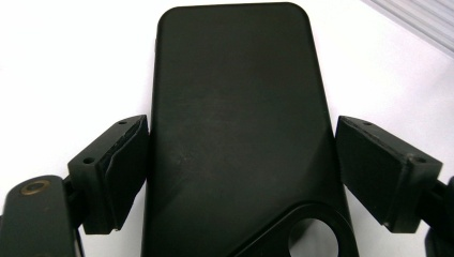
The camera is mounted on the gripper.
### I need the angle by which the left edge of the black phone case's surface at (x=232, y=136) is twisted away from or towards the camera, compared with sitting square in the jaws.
towards by 1°

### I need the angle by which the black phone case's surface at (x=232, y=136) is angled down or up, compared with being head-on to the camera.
up by 16°

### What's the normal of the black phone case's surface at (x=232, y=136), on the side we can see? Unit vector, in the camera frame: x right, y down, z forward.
(0.01, -0.31, -0.95)

